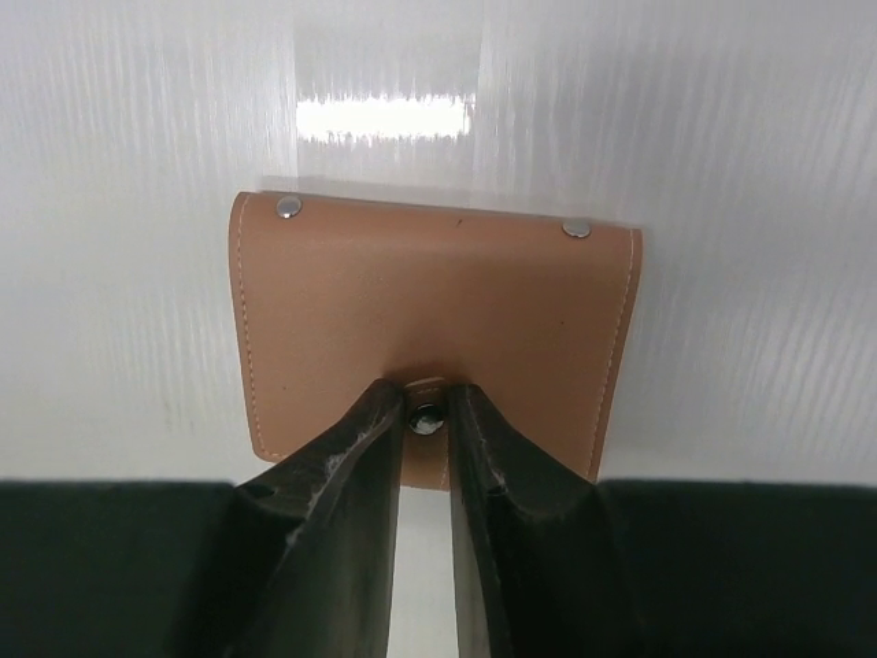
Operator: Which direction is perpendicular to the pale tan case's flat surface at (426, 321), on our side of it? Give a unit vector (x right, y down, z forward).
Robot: [-0.07, 0.34, -0.94]
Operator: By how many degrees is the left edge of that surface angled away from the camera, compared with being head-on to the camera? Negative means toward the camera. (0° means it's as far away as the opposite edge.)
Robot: 6
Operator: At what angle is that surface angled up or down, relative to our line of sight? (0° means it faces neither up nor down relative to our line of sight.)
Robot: down by 19°
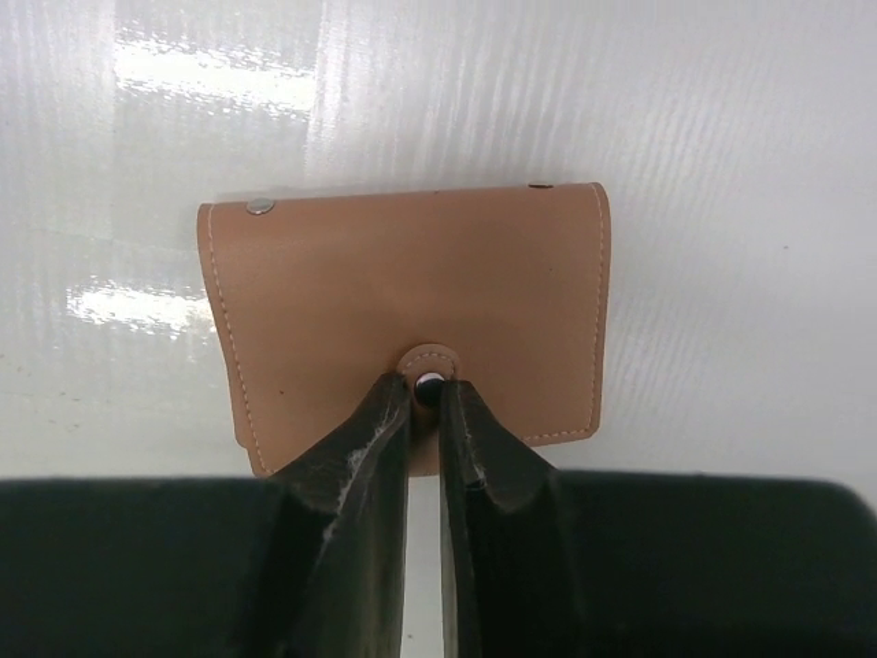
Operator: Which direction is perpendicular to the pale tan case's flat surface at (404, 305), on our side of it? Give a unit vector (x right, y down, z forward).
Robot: [0.14, 0.33, -0.93]
